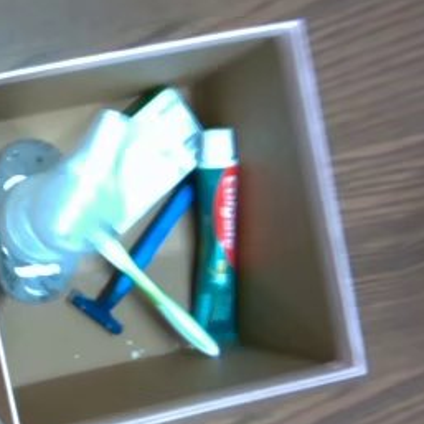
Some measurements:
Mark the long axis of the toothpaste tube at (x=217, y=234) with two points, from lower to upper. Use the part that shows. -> (x=214, y=338) and (x=218, y=128)
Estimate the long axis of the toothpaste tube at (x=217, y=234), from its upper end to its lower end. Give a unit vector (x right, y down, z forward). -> [0.00, 0.98, 0.19]
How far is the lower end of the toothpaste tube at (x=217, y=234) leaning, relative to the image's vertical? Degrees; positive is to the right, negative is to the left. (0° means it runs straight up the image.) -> -1
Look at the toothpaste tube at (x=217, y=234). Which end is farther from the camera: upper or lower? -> lower
